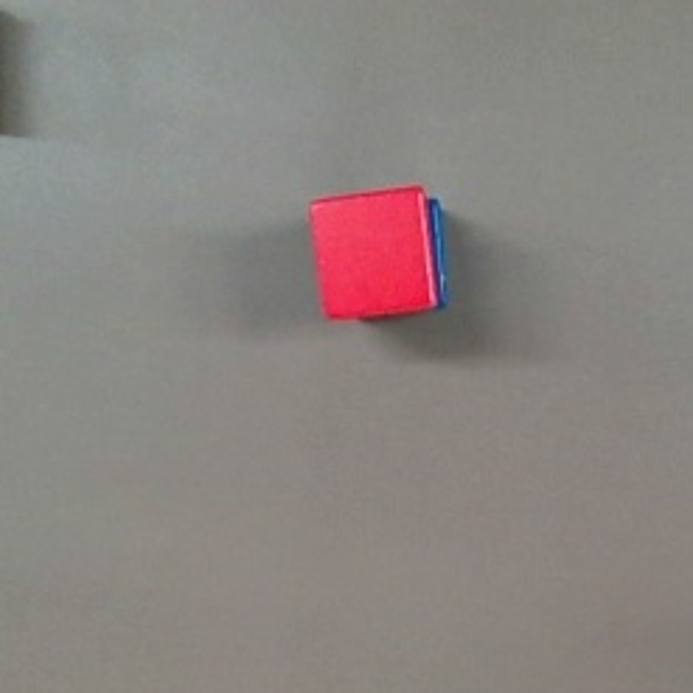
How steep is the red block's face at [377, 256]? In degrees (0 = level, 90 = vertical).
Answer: 11°.
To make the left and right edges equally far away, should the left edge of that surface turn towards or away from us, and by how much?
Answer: Turn it 13° towards us.
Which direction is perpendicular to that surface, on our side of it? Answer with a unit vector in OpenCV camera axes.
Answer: x=-0.26, y=0.14, z=-0.96
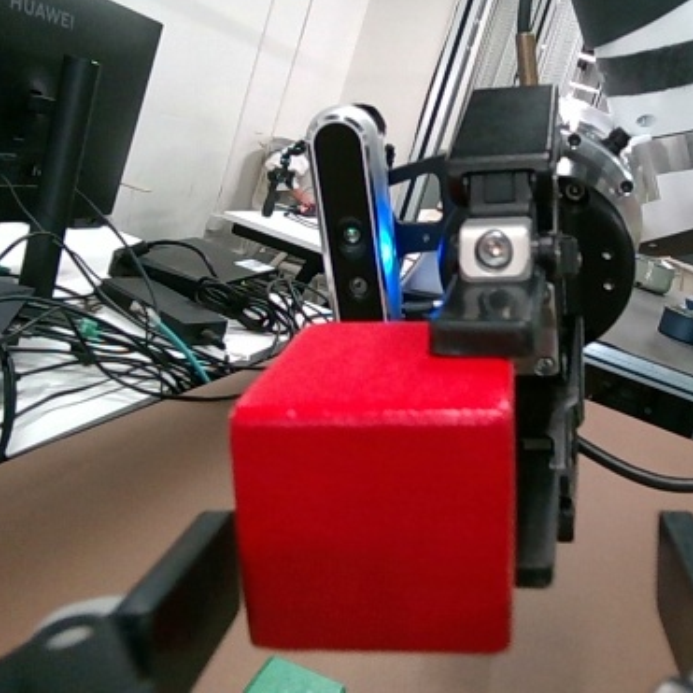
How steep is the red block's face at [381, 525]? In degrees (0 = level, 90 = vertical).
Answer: 85°.
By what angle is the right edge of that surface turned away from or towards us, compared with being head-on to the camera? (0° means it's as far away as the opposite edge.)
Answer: 12° towards.
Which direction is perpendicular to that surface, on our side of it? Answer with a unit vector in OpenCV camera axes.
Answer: x=-0.23, y=0.31, z=-0.92
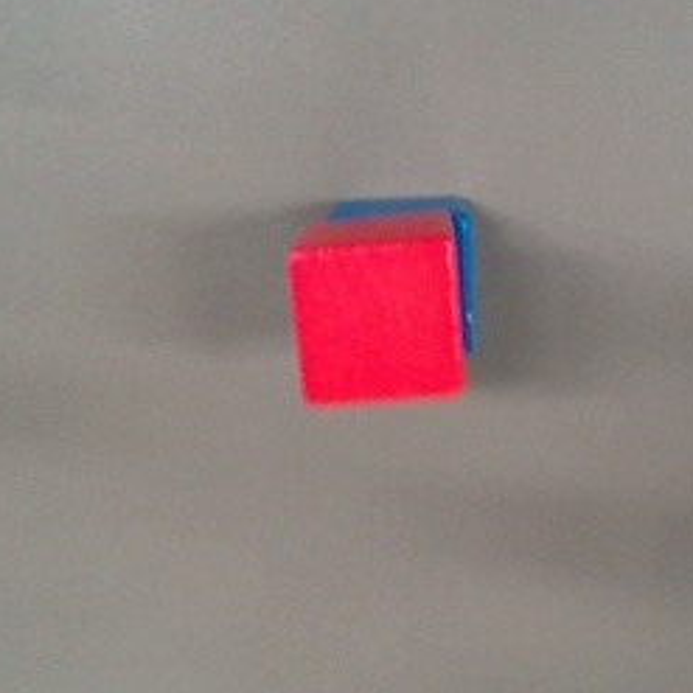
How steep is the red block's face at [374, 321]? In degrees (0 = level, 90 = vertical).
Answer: 1°.
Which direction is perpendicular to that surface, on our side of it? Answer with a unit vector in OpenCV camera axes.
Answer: x=-0.10, y=0.26, z=-0.96
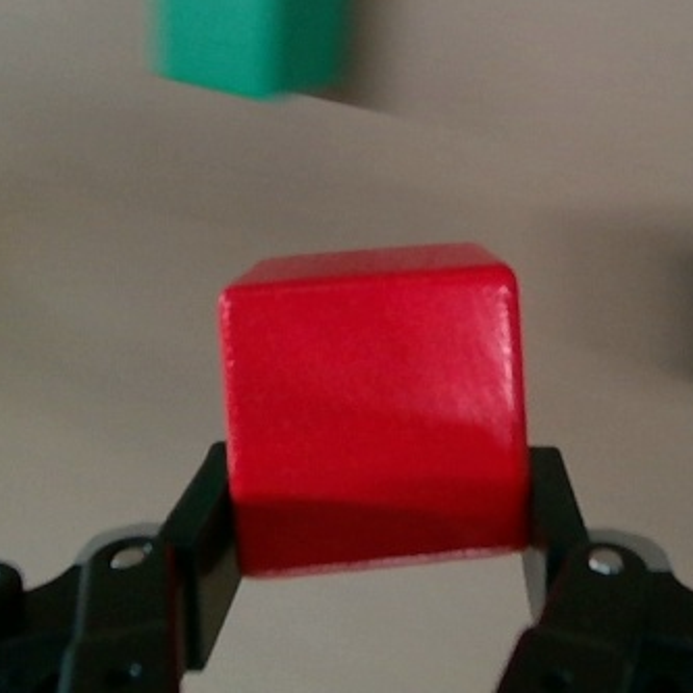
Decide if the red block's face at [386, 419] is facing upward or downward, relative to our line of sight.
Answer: Down.
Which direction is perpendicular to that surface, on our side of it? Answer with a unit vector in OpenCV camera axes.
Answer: x=-0.06, y=0.22, z=-0.97
